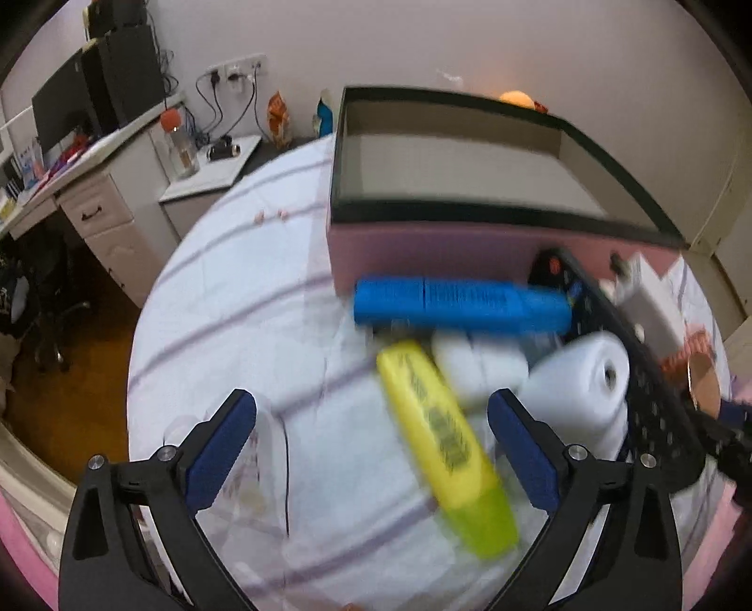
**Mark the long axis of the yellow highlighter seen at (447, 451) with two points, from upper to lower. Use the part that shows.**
(392, 344) and (500, 554)

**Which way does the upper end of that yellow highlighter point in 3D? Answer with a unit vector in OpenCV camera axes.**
[-0.39, -0.73, 0.55]

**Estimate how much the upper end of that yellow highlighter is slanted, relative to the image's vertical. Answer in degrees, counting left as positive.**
27

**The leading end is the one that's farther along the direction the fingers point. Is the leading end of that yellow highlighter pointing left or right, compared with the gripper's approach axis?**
left

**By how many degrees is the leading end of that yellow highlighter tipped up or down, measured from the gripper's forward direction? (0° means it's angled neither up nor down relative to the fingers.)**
up by 38°

